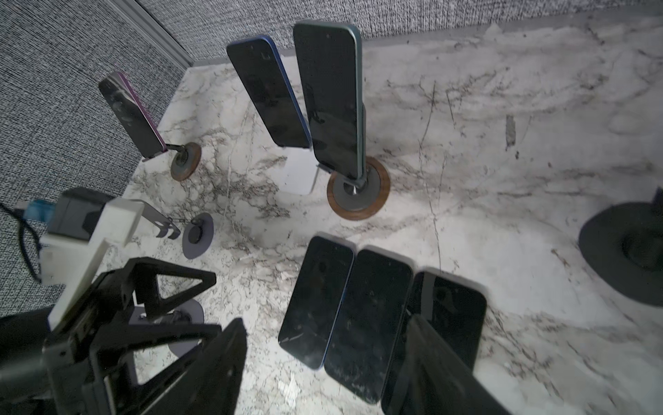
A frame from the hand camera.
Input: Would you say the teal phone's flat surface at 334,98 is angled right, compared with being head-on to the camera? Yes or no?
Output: No.
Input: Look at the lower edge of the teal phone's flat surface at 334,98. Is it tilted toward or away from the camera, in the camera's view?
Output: Away.
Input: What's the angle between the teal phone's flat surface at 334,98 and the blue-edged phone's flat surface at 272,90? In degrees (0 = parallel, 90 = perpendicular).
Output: 17 deg.
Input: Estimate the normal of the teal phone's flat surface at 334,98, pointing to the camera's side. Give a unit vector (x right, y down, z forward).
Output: x=-0.63, y=0.64, z=-0.44
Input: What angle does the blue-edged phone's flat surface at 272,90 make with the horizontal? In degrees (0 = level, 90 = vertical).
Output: 71 deg.
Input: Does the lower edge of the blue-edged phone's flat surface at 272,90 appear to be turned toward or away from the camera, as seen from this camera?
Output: Away.
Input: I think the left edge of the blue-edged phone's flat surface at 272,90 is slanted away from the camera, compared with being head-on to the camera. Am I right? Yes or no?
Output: Yes.
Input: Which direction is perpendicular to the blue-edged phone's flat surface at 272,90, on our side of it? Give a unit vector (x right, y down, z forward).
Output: x=-0.38, y=0.79, z=-0.48
